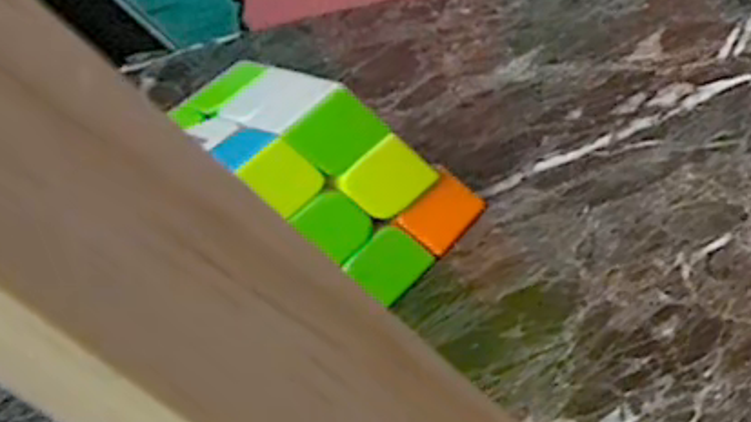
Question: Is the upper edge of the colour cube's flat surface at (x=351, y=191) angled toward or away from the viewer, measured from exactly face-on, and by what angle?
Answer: toward by 12 degrees

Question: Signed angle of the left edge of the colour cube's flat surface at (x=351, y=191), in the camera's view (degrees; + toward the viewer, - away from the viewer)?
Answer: 25

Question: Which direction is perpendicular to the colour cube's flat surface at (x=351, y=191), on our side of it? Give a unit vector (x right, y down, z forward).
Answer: [0.43, 0.20, -0.88]

